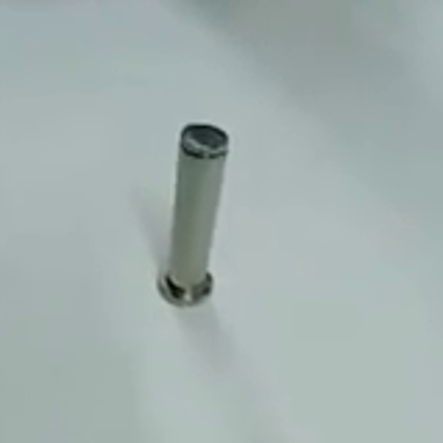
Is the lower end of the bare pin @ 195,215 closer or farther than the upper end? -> Farther.
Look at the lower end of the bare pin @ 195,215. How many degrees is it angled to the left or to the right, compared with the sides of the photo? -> Left by 7 degrees.
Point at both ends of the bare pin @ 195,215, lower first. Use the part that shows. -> 184,306 and 205,124
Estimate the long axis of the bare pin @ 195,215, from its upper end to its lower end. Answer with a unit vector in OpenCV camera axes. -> (-0.13, 0.73, 0.67)
